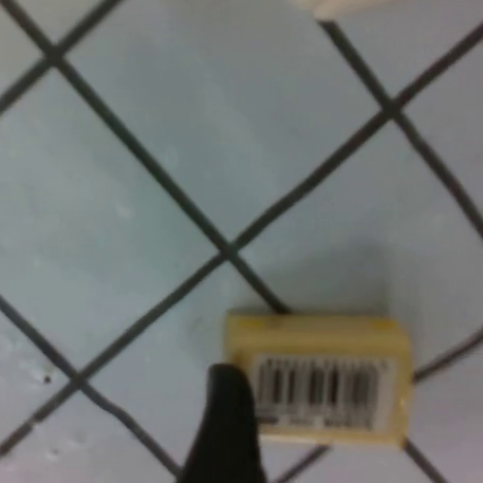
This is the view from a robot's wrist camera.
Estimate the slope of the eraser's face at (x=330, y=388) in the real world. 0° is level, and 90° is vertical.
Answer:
7°
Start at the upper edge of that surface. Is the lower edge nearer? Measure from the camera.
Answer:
nope
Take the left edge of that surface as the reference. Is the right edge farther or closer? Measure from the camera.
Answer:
farther
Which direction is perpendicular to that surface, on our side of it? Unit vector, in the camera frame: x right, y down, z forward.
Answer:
[0.16, 0.17, -0.97]
